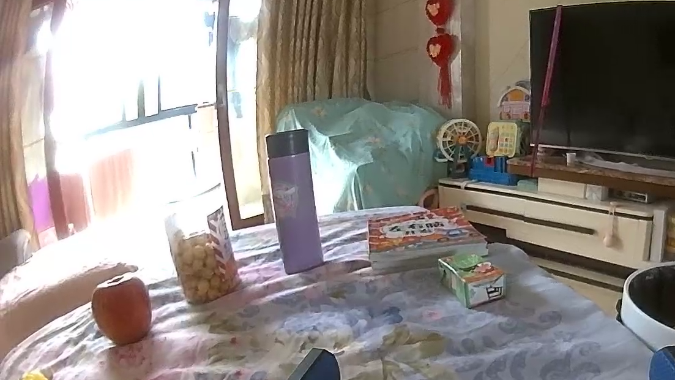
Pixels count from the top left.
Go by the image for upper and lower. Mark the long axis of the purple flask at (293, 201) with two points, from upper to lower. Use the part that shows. (284, 131) and (306, 271)
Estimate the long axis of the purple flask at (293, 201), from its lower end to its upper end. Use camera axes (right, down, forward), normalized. (-0.14, -0.98, -0.15)
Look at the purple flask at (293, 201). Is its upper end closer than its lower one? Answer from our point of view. Yes.
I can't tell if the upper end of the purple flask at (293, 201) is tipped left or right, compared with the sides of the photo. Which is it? Left.
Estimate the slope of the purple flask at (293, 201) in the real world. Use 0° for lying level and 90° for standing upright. 87°.
